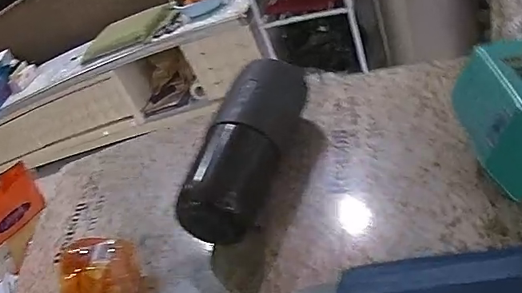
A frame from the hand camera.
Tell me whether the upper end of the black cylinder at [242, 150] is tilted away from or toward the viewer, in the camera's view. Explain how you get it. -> Ends: upper [281, 60]; lower [208, 242]
Axis, lower to upper (right, down, forward): (0.29, -0.79, 0.55)
Result: away
